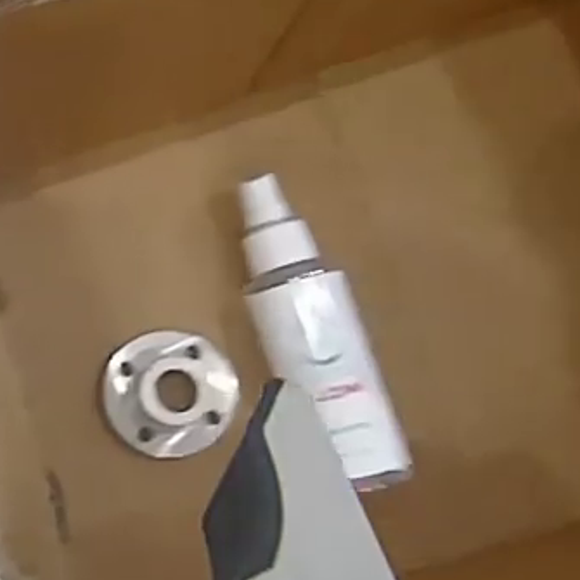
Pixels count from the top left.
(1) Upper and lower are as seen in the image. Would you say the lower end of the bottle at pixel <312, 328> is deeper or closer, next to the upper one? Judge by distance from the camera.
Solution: closer
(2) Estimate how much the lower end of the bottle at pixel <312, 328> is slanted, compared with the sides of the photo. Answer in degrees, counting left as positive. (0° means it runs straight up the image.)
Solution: -24
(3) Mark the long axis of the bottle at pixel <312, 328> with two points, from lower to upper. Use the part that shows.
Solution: <382, 485> and <244, 181>
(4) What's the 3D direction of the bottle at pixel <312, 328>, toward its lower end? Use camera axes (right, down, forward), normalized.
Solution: [0.38, 0.90, -0.21]
